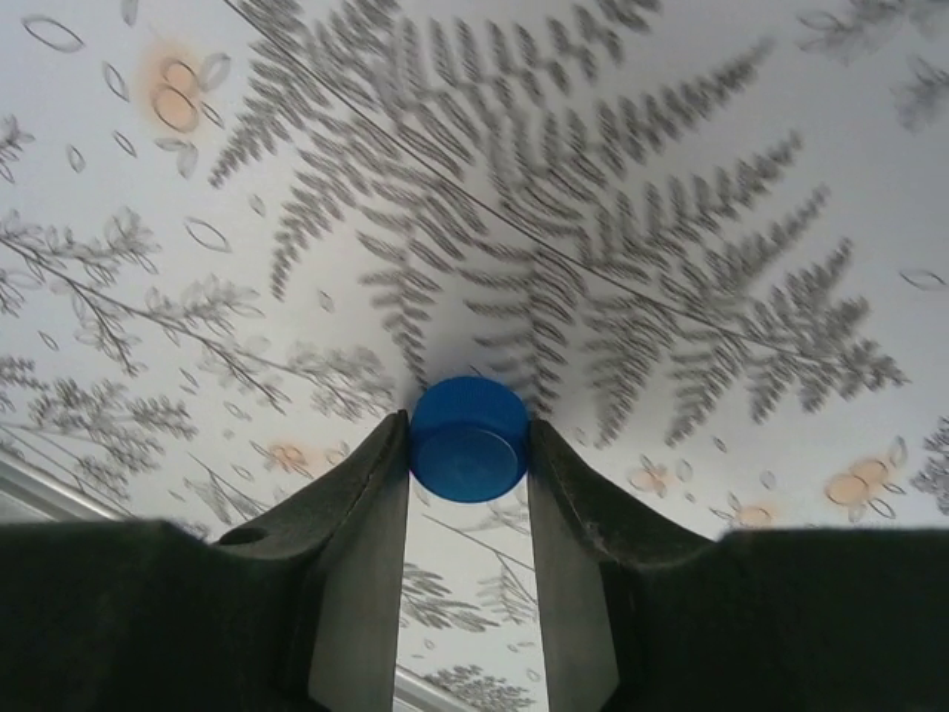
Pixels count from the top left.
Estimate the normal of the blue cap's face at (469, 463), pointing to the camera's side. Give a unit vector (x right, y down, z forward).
[-0.02, 0.58, -0.81]

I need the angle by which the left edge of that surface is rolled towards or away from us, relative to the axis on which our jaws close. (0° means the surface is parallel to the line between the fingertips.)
1° away from us

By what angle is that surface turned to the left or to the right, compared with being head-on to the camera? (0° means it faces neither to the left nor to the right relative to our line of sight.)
2° to the left

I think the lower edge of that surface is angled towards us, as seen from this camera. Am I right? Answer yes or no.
no

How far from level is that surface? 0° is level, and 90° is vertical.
6°

